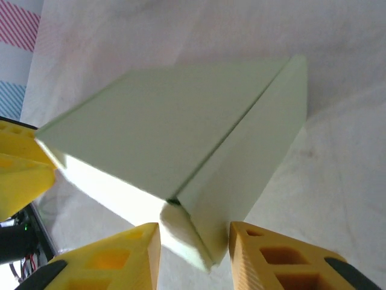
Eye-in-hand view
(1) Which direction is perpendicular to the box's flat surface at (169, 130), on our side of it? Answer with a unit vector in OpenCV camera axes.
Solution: (-0.33, -0.74, -0.59)
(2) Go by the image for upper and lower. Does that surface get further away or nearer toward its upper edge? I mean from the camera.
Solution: further away
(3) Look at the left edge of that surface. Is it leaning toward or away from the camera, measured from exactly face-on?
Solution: away
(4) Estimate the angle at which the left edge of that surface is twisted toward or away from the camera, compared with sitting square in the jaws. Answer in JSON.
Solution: {"direction": "away", "degrees": 19}
